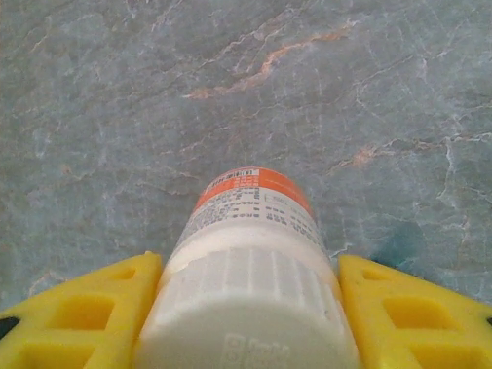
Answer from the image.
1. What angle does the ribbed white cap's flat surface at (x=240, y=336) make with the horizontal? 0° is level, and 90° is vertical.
27 deg
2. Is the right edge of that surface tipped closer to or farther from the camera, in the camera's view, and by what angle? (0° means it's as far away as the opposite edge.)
closer by 5 deg
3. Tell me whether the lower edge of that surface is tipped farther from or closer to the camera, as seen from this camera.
farther
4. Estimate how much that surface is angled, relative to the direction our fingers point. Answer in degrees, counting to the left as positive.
3
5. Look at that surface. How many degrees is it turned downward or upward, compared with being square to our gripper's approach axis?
up by 21 deg
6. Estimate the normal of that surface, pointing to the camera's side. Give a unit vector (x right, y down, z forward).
x=-0.06, y=0.22, z=-0.97
